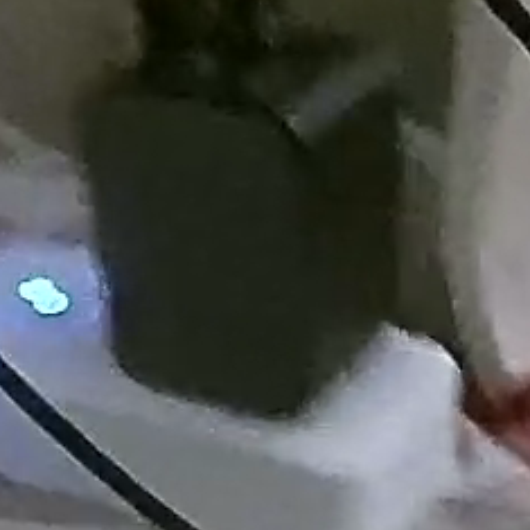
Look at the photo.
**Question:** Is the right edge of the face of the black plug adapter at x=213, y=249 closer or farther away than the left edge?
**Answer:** Closer.

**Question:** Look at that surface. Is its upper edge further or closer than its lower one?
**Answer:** Closer.

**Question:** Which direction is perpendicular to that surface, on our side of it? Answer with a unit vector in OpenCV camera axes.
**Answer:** x=-0.42, y=0.49, z=-0.76

